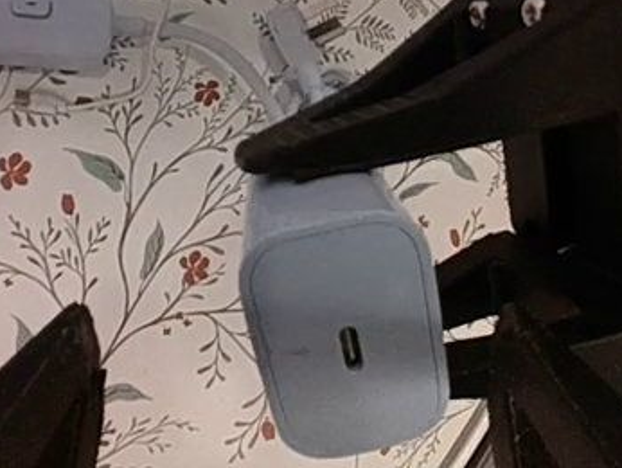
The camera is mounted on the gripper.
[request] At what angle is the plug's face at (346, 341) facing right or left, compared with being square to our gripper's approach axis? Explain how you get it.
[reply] Normal (right, down, forward): [0.09, 0.34, -0.94]
Fingers: [-0.02, -0.70, 0.72]
Result: 4° right
